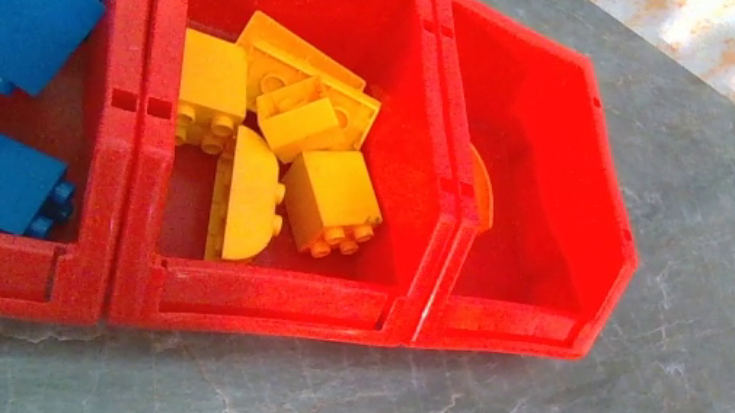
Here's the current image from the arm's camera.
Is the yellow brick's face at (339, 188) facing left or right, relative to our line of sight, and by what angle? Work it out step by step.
Normal (right, down, forward): (0.47, -0.39, -0.79)
Result: 29° right
